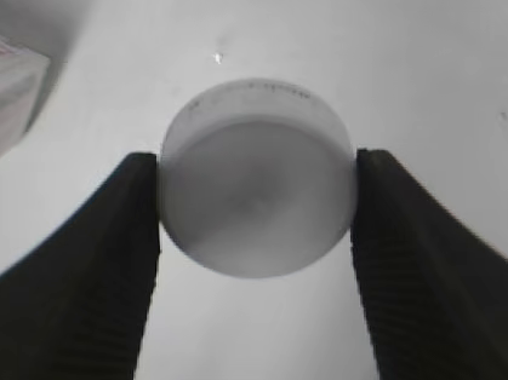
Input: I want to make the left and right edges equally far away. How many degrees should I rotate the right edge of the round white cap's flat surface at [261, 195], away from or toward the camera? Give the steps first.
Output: Normal (right, down, forward): x=-0.06, y=0.53, z=-0.85
Result: Turn it away from the camera by 3°.
